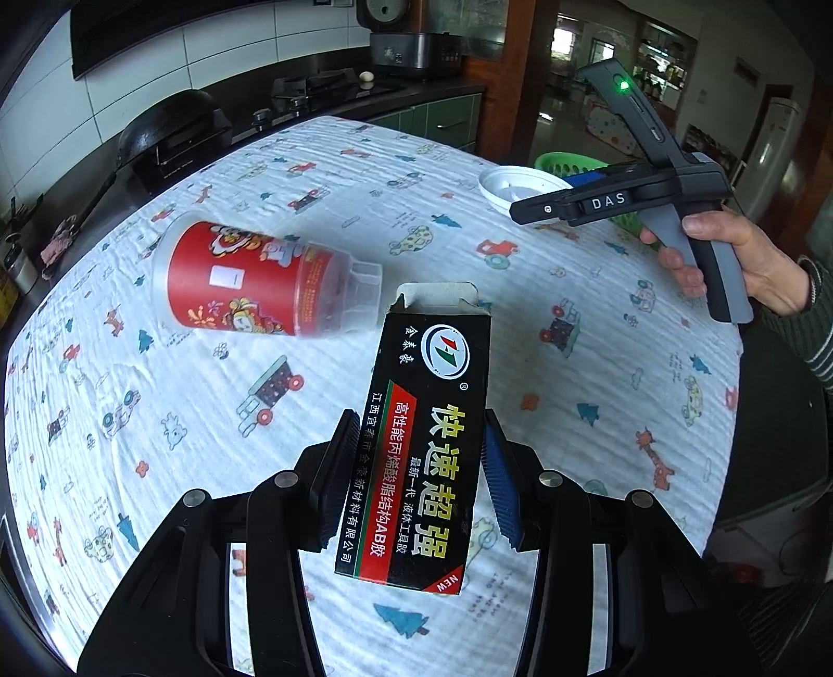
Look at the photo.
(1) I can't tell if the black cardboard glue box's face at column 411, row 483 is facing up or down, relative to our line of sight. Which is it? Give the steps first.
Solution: Normal (right, down, forward): (-0.03, -0.58, -0.82)
Result: up
